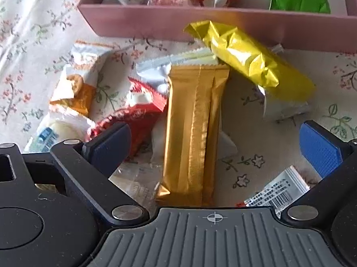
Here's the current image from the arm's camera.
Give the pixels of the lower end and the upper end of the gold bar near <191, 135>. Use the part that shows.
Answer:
<184, 208> and <198, 61>
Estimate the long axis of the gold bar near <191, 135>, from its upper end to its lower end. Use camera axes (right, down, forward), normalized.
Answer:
(-0.10, 0.99, 0.04)
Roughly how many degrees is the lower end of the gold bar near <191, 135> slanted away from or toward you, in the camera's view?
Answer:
away from me by 3°
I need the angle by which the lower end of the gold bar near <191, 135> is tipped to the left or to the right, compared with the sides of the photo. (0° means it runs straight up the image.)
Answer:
to the left by 5°
